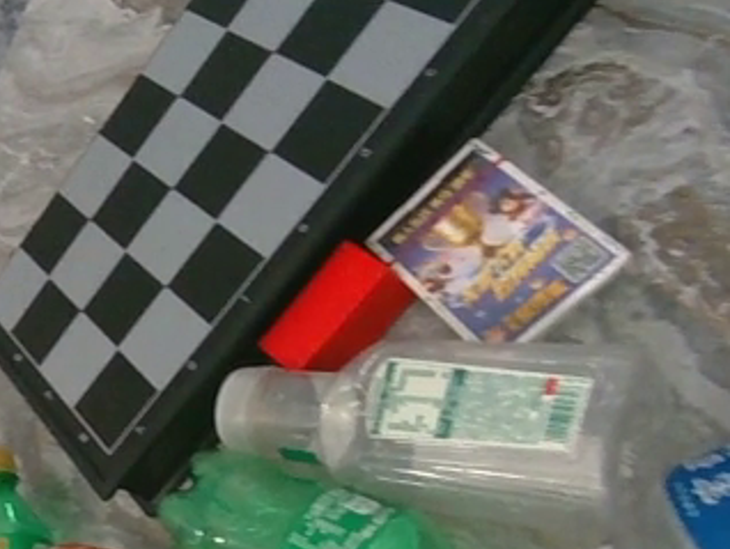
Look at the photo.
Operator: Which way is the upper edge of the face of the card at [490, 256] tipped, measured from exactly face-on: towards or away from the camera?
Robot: away
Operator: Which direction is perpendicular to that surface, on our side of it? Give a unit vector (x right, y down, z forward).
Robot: (-0.42, -0.40, -0.82)
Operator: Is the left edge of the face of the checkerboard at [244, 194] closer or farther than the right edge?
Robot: farther
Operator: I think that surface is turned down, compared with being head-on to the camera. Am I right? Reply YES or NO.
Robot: NO
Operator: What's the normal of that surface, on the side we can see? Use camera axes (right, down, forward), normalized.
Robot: (-0.42, -0.40, -0.81)
